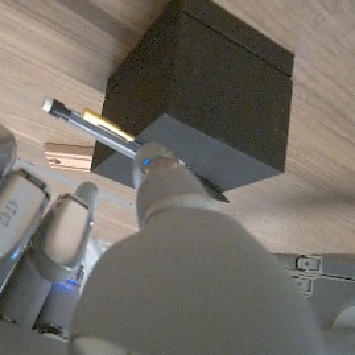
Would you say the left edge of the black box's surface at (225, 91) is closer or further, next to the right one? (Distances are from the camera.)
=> closer
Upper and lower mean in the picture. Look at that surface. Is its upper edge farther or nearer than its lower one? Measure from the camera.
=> farther
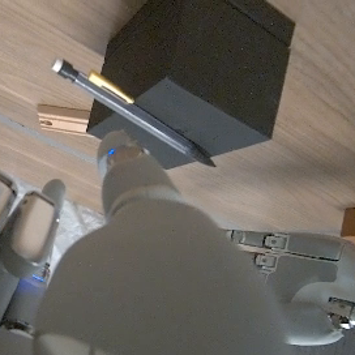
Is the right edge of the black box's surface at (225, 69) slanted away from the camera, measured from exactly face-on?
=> yes
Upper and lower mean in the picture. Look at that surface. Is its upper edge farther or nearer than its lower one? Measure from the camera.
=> farther
